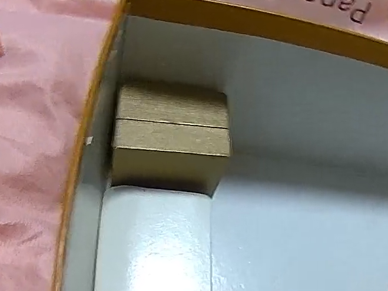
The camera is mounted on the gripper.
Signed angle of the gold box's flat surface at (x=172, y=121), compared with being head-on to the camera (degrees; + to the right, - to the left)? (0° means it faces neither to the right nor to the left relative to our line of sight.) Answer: 12
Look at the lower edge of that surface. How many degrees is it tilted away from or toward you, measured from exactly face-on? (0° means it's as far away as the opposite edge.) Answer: toward me by 36°
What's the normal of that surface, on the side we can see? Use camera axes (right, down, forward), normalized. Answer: (0.21, -0.53, -0.82)
